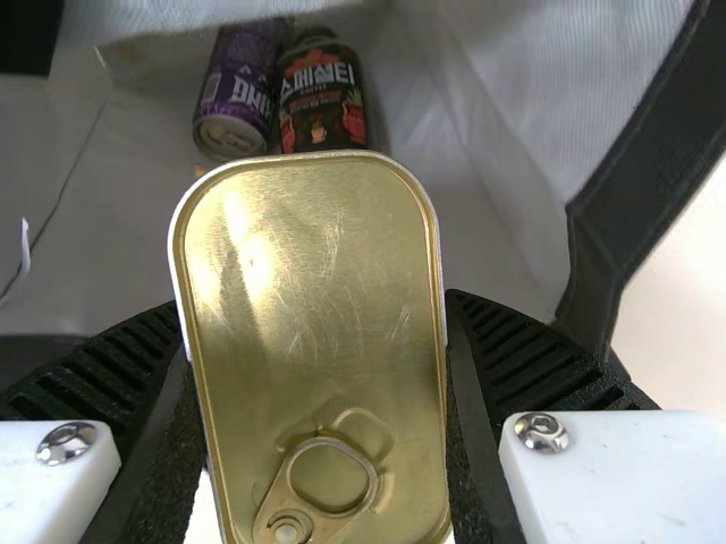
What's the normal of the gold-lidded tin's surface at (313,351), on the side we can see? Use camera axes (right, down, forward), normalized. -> (0.10, 0.07, -0.99)
